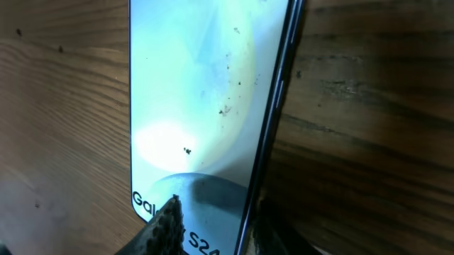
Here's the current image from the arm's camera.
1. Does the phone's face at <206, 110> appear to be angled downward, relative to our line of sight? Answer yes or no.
yes
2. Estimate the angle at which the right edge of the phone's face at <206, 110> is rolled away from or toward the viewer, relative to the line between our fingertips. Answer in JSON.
{"direction": "toward", "degrees": 33}
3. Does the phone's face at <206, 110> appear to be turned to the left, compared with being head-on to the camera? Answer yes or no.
yes
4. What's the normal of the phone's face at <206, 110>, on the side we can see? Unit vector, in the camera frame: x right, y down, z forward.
[-0.54, 0.23, -0.81]
